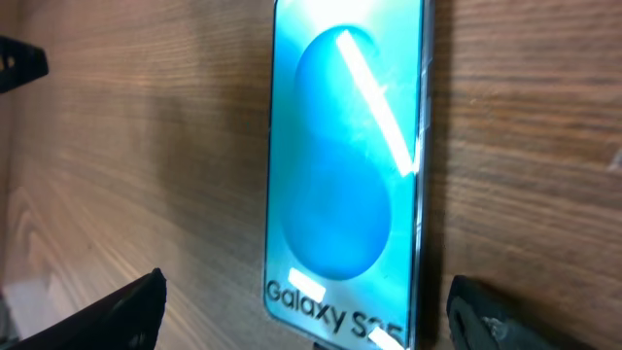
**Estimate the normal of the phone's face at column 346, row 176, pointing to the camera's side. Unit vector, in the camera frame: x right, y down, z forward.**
(-0.63, -0.03, -0.78)

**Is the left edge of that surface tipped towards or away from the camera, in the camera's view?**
away

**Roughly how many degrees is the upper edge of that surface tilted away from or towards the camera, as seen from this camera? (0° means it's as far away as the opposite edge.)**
away by 1°

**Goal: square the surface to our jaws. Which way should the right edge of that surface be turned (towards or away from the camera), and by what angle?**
turn it away from the camera by 39°

